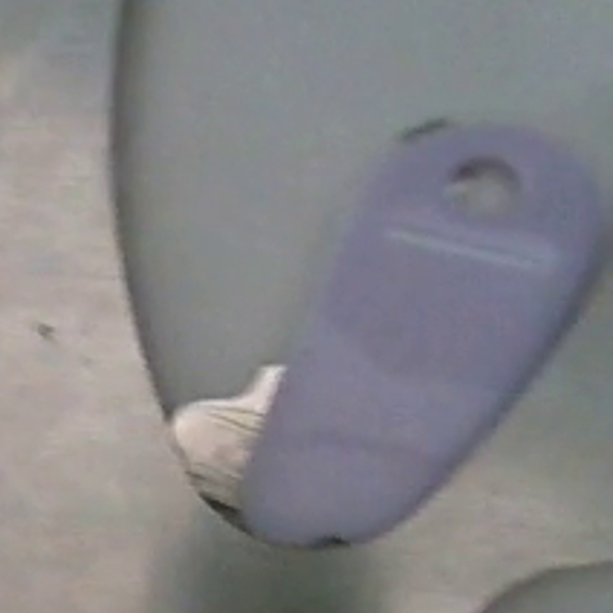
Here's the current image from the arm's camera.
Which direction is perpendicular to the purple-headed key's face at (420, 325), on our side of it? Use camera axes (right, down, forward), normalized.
[-0.02, -0.22, -0.97]
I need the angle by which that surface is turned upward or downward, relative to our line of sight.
12 deg up
